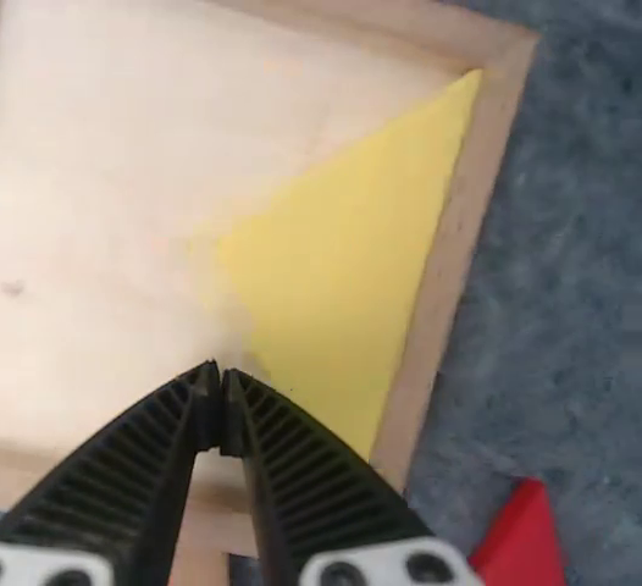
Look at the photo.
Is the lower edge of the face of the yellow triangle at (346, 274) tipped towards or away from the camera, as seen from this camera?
away
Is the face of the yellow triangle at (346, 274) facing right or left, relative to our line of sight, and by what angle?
right by 10 degrees
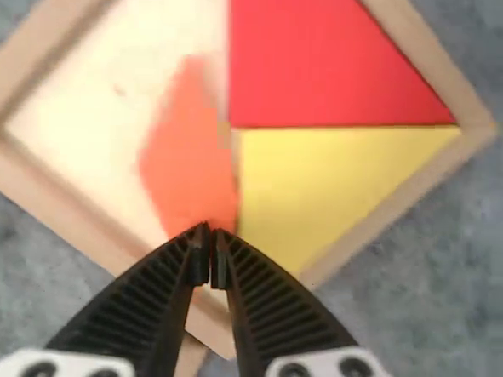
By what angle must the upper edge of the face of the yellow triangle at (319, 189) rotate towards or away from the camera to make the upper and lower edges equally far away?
turn it away from the camera by 21 degrees
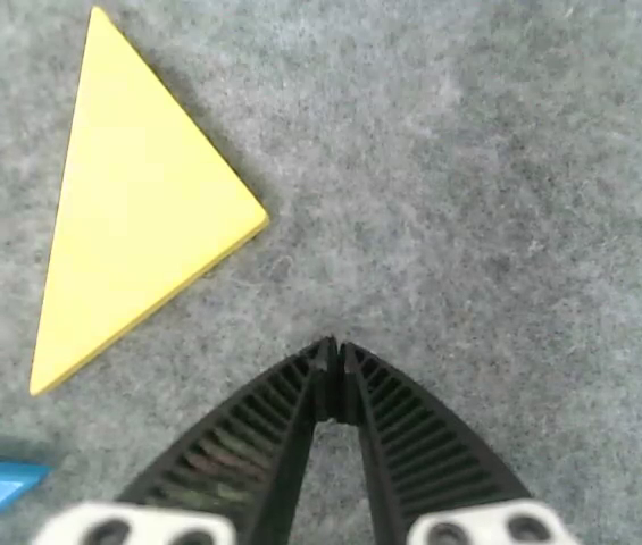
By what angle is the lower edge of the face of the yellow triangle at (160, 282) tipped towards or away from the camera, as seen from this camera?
towards by 3 degrees
